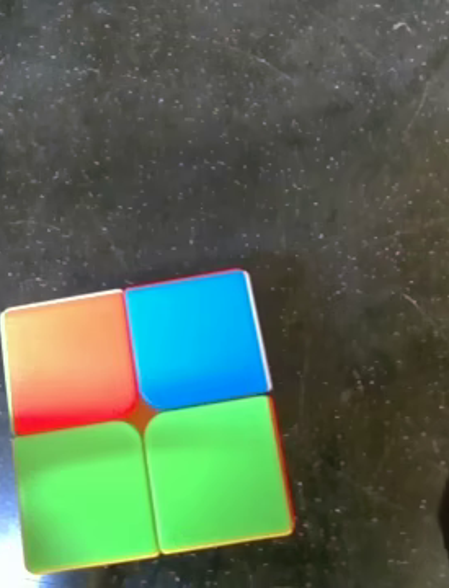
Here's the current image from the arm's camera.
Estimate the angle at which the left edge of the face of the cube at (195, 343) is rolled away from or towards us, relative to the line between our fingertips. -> 3 degrees away from us
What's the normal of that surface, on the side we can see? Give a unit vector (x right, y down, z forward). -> [0.02, -0.21, -0.98]
